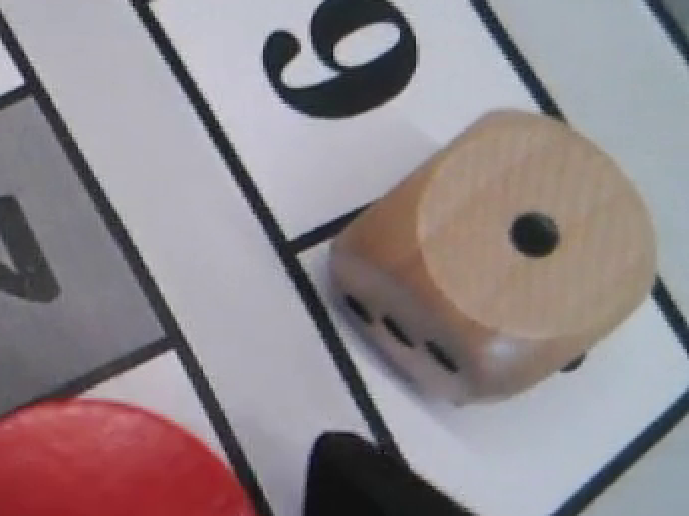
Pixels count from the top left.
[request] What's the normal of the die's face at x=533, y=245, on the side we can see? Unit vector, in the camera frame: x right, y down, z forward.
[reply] (0.23, -0.21, -0.95)
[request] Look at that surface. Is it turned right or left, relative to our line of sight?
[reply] right
